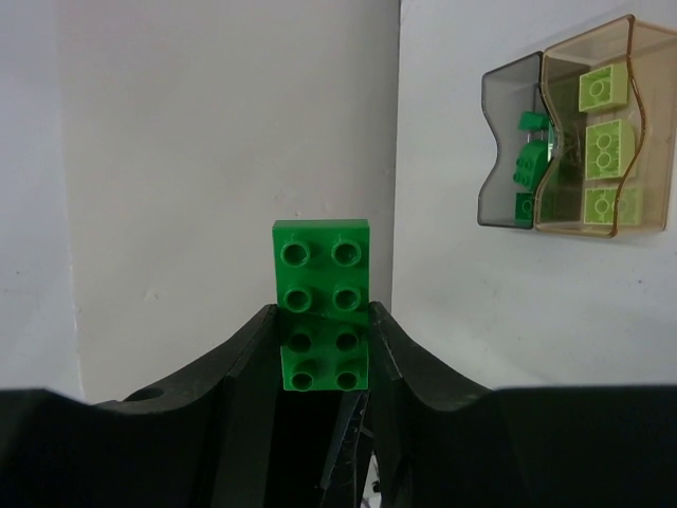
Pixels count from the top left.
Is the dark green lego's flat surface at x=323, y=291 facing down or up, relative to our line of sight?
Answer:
down
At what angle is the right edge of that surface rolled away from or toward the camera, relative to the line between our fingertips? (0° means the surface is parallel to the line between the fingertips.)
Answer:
0°
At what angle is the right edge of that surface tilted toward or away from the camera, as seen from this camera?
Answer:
toward the camera by 3°
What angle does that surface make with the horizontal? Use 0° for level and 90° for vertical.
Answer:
70°
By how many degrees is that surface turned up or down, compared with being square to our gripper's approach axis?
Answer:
up by 31°
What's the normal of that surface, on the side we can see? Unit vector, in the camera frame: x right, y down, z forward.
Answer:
(-0.01, 0.31, -0.95)
